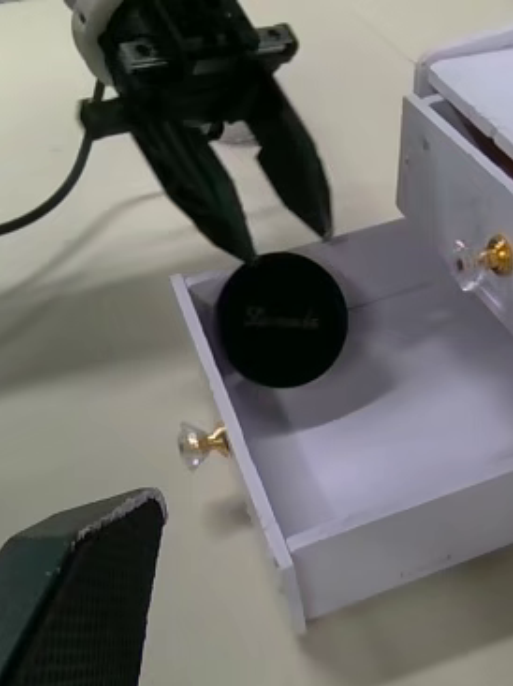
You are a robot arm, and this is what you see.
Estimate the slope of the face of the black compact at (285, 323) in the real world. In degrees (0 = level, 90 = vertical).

50 deg

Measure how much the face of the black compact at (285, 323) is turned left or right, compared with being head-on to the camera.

Right by 4 deg

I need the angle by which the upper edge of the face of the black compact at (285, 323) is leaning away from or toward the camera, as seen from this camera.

Toward by 1 deg

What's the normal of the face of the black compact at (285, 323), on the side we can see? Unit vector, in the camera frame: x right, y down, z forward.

(0.03, 0.04, -1.00)

